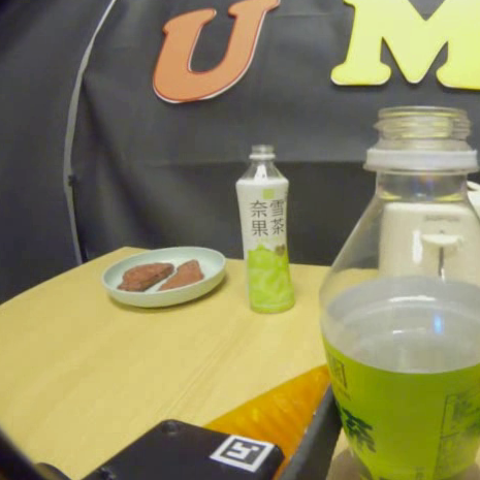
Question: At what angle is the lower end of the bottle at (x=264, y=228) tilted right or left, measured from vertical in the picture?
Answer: 4 deg right

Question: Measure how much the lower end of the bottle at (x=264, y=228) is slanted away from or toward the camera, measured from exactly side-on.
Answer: 10 deg away

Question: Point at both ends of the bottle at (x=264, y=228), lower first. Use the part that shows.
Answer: (x=274, y=312) and (x=262, y=144)

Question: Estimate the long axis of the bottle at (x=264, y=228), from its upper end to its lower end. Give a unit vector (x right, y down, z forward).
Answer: [0.09, 0.98, 0.20]

